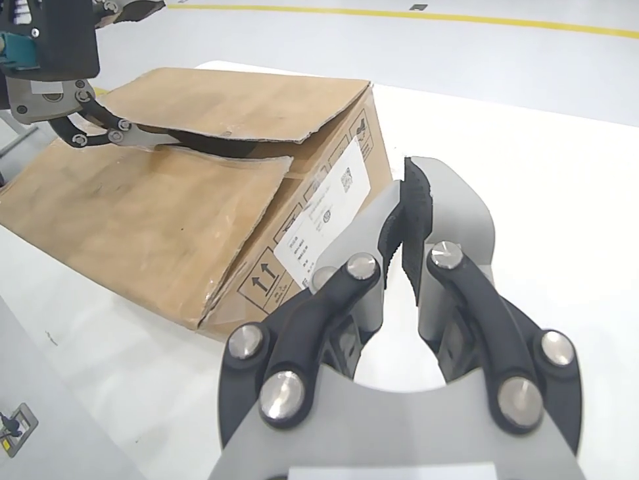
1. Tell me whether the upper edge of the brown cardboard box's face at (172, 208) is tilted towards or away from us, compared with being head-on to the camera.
away from us
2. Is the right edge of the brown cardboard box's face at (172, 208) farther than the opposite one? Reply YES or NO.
NO
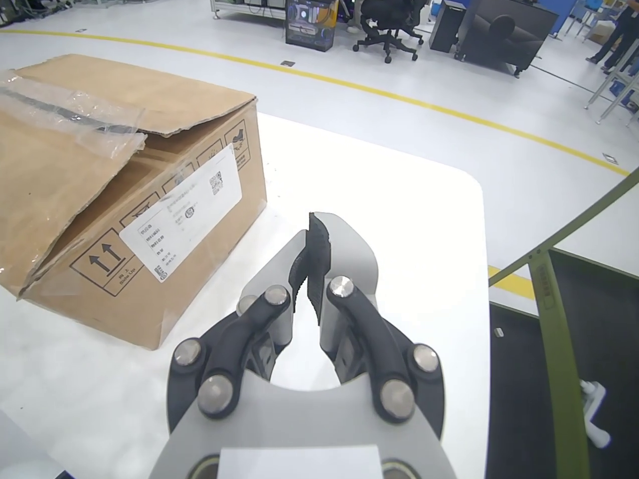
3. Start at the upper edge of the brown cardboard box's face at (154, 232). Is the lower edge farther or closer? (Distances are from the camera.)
farther
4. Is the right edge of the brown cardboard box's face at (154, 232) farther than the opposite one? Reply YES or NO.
YES
